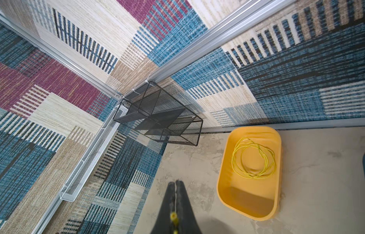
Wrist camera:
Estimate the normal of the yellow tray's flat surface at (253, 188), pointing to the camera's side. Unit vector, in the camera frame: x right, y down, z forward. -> [-0.67, -0.52, -0.53]
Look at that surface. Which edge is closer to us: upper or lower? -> Lower
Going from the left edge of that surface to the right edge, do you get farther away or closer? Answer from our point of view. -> Closer
